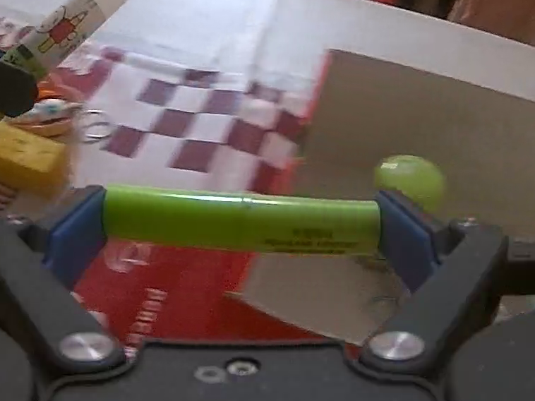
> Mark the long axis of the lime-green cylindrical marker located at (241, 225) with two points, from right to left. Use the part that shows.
(380, 230) and (103, 212)
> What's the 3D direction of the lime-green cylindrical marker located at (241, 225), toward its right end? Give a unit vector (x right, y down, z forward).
[0.99, 0.06, 0.09]
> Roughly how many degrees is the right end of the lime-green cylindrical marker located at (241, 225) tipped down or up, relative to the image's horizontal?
4 deg down
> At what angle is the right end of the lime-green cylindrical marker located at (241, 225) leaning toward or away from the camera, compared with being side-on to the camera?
3 deg away from the camera
